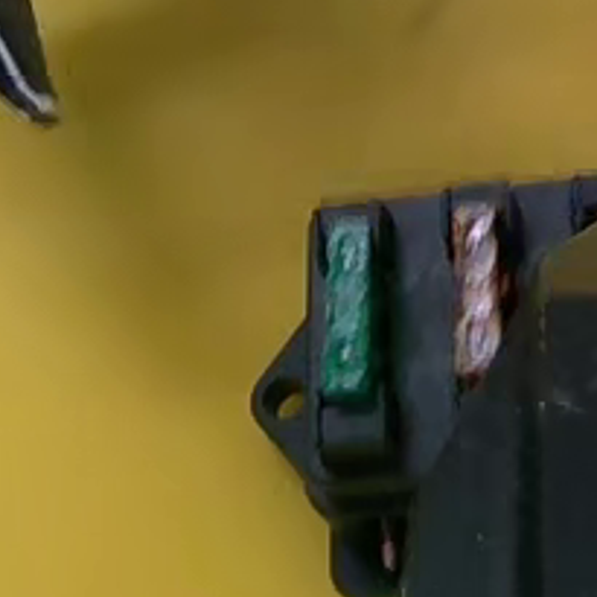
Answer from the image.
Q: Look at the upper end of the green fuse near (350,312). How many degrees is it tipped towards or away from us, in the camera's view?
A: Away by 27°.
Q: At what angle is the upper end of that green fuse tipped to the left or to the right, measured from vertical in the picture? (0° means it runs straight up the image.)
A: 0°.
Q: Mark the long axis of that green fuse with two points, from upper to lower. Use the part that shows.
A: (350,216) and (349,409)
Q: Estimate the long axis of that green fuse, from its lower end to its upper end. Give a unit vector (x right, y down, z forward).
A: [0.02, -0.89, 0.46]
